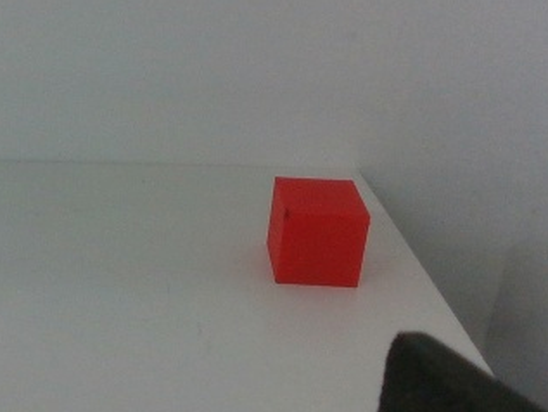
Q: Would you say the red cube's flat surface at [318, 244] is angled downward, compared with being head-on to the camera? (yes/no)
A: Yes
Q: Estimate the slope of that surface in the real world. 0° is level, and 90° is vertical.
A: 89 deg
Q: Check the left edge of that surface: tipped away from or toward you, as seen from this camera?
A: Toward
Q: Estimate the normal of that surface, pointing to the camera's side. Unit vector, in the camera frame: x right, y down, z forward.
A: x=0.09, y=0.49, z=-0.87
